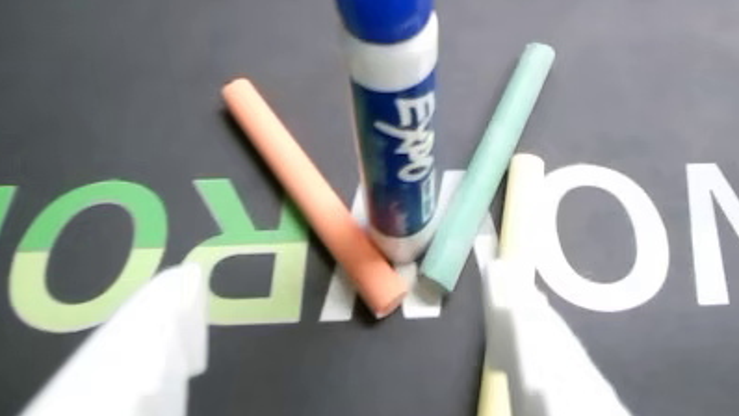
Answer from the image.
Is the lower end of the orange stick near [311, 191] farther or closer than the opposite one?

Closer

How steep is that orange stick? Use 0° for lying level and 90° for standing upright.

0 deg

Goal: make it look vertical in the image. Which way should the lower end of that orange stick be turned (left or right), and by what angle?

Turn it 36 deg left

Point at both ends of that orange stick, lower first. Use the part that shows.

[396, 307] and [230, 82]

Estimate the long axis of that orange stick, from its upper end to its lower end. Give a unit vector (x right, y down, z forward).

(0.60, 0.72, -0.35)

